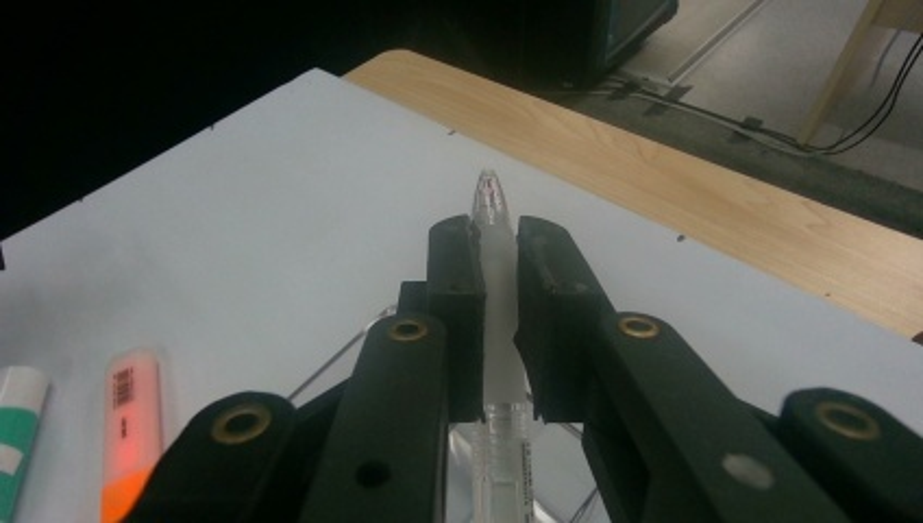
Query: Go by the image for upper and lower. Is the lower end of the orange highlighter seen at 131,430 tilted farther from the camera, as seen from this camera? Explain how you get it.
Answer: Ends: lower 126,519; upper 135,349
Axis, upper to lower (right, down, forward): x=0.39, y=0.67, z=-0.63
Result: No
